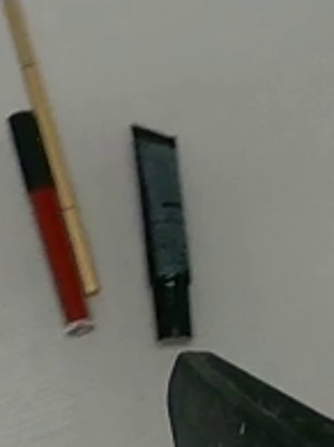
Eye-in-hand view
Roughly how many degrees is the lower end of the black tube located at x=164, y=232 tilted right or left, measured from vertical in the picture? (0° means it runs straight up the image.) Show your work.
Ends: lower x=177, y=342; upper x=151, y=123
Result: 7° right
